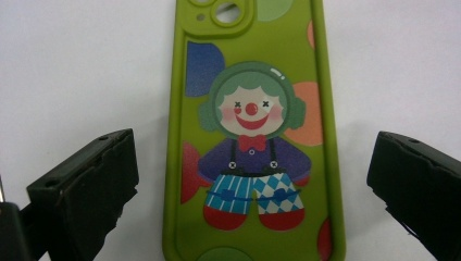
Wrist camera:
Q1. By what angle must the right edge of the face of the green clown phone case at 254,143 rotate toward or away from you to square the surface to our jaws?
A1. Turn it 3° away from me.

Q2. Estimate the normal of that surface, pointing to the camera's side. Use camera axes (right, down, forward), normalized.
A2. (-0.06, -0.18, -0.98)

